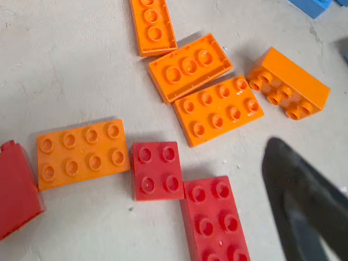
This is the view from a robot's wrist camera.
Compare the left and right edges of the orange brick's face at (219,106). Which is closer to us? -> The left edge
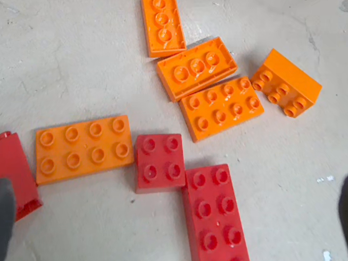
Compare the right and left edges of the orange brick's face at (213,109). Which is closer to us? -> The left edge
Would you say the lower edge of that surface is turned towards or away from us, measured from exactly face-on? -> Towards us
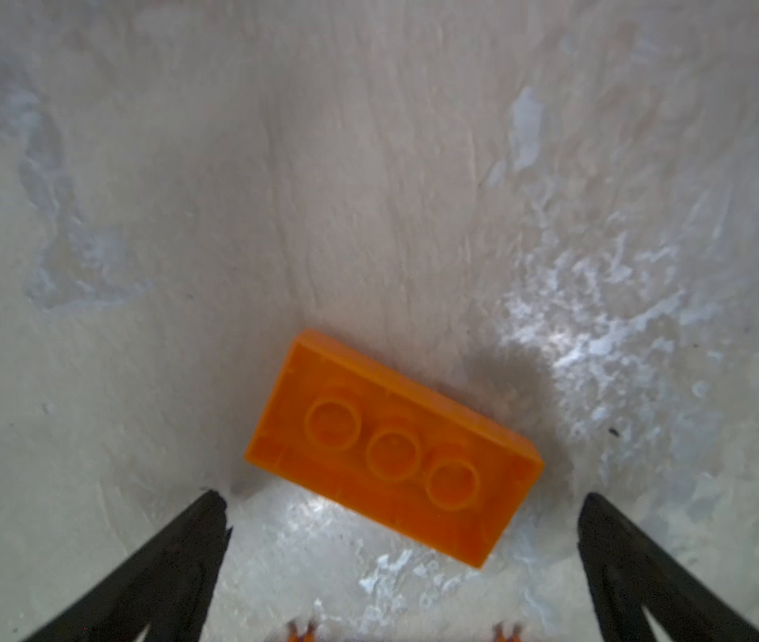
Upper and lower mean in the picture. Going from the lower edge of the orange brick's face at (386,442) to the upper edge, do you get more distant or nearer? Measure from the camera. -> Nearer
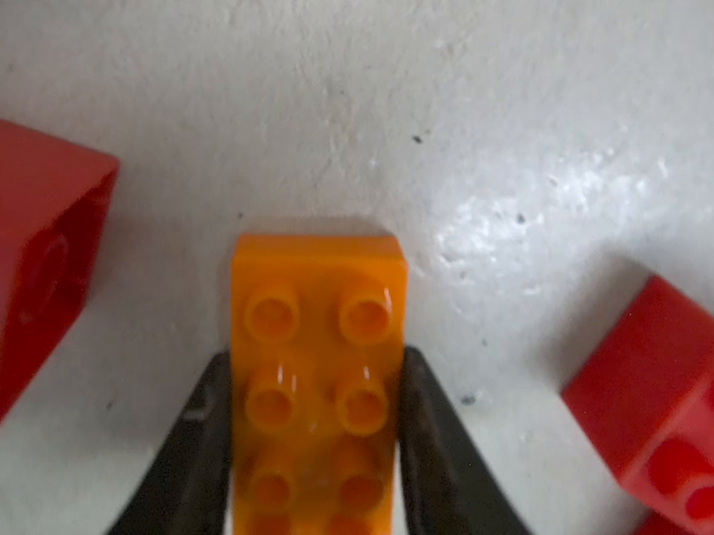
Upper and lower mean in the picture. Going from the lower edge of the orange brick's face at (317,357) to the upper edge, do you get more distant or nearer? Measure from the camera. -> Nearer
